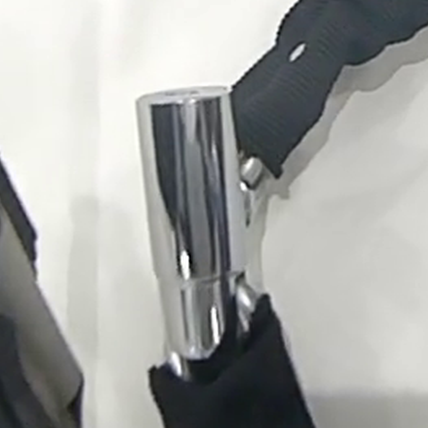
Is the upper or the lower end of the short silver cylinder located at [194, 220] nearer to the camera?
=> the upper end
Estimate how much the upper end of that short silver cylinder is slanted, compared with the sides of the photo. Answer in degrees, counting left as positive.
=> 8
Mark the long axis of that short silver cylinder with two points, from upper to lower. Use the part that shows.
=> [175, 90] and [215, 359]
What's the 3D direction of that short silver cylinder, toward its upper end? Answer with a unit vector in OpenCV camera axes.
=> (-0.15, -0.95, -0.27)
